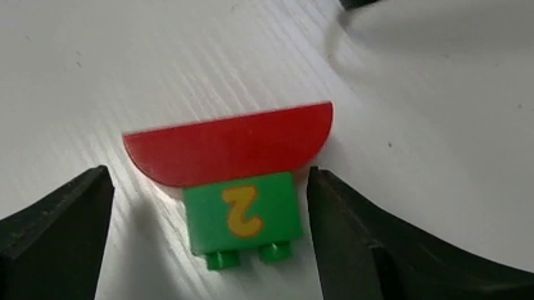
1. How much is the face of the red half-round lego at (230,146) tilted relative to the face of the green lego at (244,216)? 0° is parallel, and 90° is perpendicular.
1°
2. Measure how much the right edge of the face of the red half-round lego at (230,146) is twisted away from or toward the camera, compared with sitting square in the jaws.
1° toward the camera
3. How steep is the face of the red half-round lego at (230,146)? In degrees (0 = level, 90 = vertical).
1°
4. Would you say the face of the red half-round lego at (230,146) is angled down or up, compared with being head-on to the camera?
Up
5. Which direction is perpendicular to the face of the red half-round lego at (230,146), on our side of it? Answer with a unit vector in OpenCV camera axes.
x=0.05, y=-0.23, z=-0.97
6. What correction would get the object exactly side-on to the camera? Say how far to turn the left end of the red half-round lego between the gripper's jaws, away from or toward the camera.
Turn it 1° away from the camera
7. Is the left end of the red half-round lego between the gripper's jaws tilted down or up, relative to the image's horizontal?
Down
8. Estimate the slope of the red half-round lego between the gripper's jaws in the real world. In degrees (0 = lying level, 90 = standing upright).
1°
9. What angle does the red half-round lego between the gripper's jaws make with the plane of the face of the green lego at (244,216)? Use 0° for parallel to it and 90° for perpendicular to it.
1°
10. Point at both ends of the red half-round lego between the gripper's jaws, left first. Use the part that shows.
(127,163) and (336,132)
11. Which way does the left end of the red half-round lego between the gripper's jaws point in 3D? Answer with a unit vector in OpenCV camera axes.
x=-0.99, y=0.15, z=-0.08
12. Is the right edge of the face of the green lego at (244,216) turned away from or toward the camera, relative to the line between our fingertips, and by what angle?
2° toward the camera
